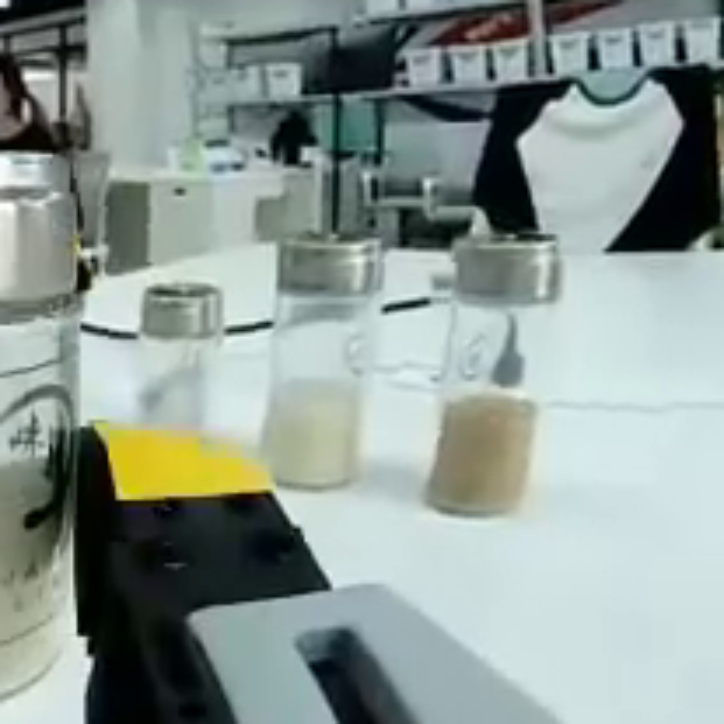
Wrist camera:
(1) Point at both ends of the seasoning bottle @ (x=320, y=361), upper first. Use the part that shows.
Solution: (x=329, y=235) and (x=302, y=487)
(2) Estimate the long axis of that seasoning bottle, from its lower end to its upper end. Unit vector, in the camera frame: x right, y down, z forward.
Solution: (0.07, -0.95, -0.29)
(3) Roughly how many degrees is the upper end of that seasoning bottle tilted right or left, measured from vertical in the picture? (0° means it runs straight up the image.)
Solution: 6 deg right
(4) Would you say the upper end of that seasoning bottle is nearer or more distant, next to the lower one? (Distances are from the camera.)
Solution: nearer
